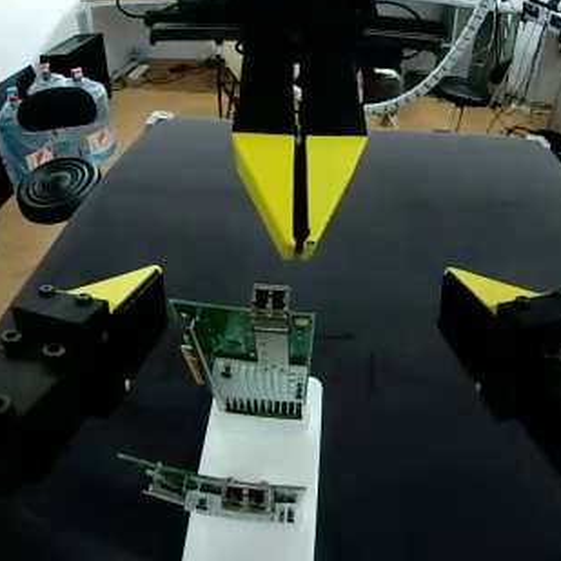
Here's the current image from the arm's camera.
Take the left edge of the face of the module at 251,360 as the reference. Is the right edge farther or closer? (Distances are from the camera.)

closer

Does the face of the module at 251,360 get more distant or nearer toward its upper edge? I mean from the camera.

nearer

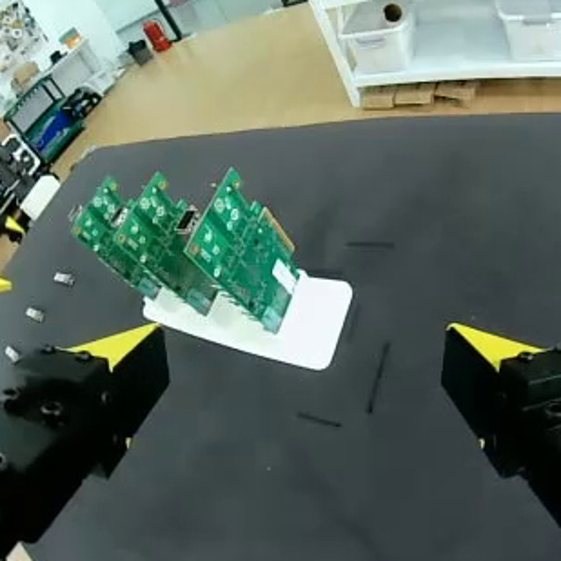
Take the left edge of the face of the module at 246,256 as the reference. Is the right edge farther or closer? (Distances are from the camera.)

farther

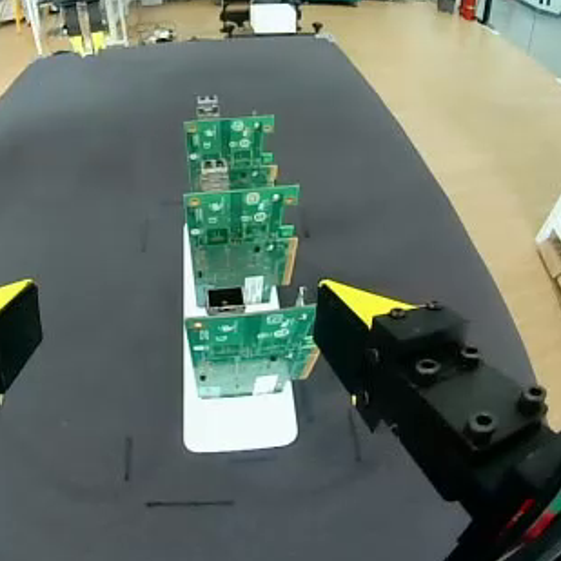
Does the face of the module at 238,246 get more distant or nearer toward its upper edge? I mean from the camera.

nearer

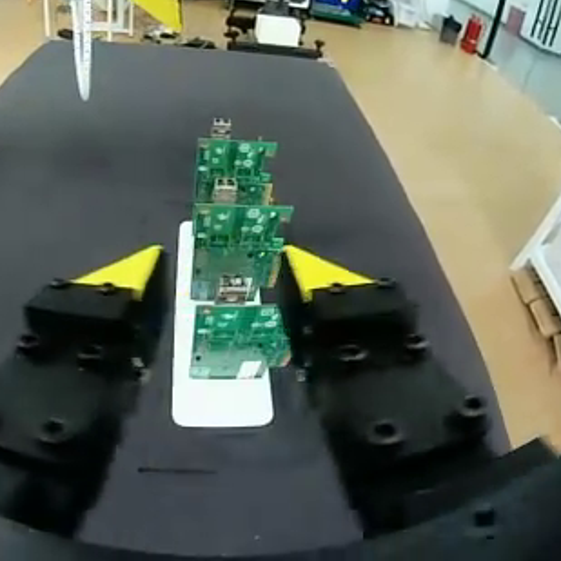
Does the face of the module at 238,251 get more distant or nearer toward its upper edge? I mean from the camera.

nearer

